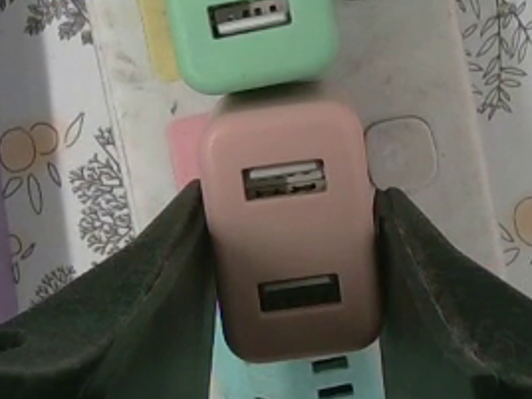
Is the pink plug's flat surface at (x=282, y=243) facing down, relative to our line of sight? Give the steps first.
Normal (right, down, forward): x=-0.02, y=0.19, z=-0.98
Result: Yes
